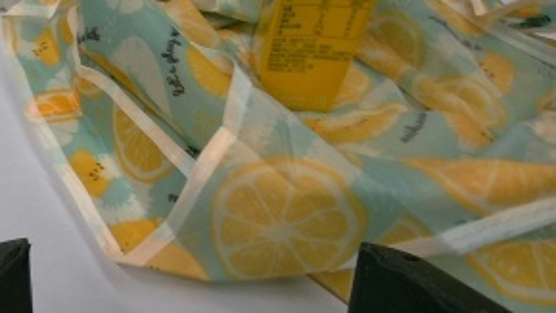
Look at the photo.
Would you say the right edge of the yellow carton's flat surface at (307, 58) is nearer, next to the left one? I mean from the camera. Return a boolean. false
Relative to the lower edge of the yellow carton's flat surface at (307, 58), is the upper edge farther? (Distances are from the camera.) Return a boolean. false
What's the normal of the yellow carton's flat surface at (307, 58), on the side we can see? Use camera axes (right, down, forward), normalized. [0.13, 0.63, -0.77]
